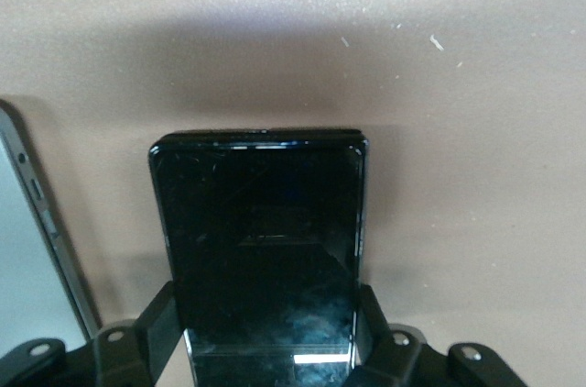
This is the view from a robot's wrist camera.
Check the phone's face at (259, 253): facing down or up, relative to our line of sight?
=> Down
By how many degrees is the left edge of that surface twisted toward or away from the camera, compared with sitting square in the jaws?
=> Away by 1°
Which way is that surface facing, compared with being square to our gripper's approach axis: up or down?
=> Down
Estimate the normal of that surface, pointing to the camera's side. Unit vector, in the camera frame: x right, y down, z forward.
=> x=-0.02, y=0.42, z=-0.91
